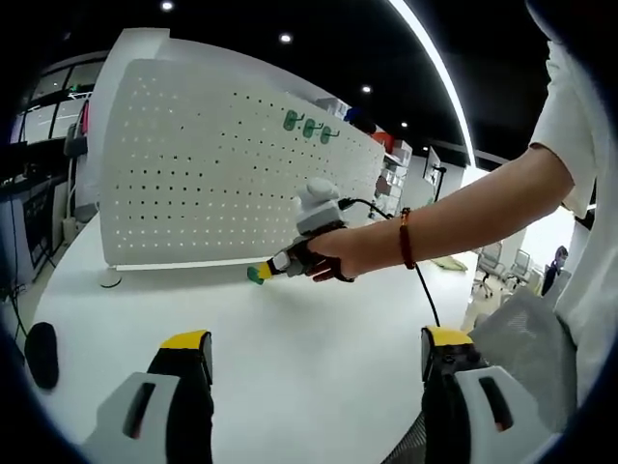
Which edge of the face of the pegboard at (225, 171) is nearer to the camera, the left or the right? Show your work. Normal (right, down, forward): [0.61, 0.36, -0.70]
Result: Left.
